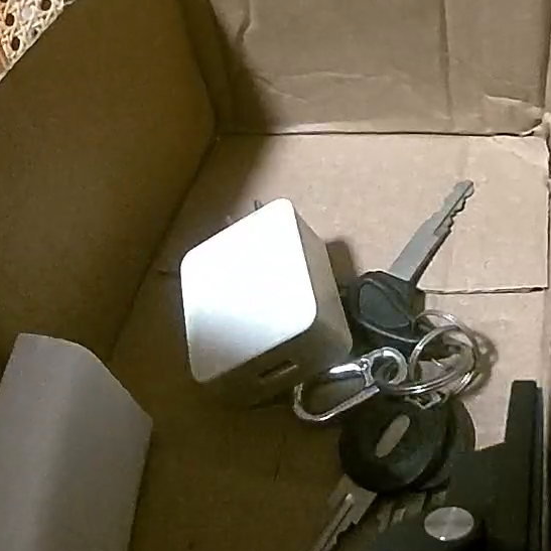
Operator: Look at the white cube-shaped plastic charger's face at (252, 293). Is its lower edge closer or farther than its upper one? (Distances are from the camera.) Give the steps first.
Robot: Normal (right, down, forward): (-0.48, -0.46, -0.75)
Result: closer
